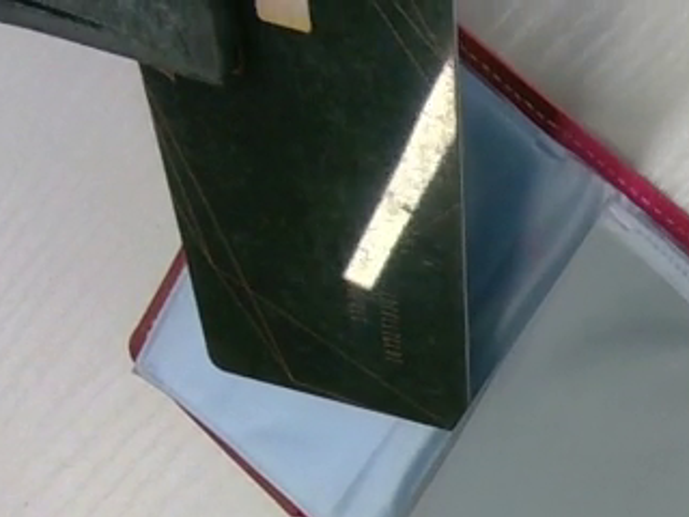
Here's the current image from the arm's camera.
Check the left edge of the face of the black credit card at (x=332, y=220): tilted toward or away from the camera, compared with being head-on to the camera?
away from the camera
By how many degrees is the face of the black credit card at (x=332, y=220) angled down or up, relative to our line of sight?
down by 19°
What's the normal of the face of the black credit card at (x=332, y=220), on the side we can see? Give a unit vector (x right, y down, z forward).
[-0.48, 0.32, -0.82]
